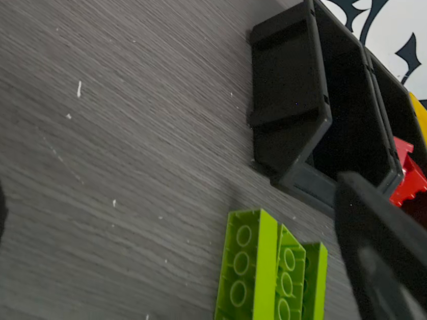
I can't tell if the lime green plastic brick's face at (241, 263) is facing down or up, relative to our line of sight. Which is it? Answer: Up.
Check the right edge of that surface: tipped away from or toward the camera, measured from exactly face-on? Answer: Toward.
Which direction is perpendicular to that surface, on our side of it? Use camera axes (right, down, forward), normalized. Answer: x=-0.67, y=-0.47, z=-0.58
